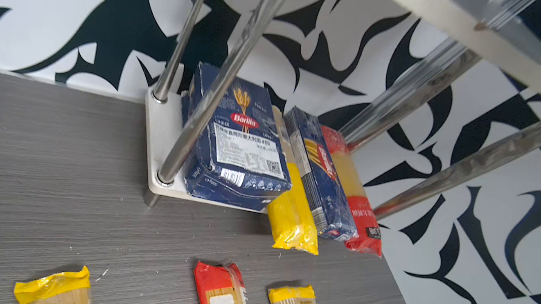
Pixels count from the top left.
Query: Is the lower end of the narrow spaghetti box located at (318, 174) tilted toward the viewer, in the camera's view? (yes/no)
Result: yes
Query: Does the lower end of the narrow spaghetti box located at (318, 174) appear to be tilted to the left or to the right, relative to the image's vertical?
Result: right
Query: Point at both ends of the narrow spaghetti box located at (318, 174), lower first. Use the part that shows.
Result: (341, 242) and (295, 106)
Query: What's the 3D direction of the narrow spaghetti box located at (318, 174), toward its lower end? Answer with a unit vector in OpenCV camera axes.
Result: (0.24, 0.76, -0.61)
